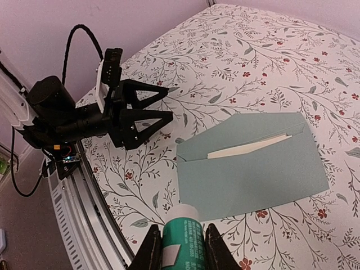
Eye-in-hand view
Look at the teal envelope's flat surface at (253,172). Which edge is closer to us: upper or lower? The lower edge.
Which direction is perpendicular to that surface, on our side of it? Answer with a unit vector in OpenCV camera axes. (-0.33, -0.53, -0.78)
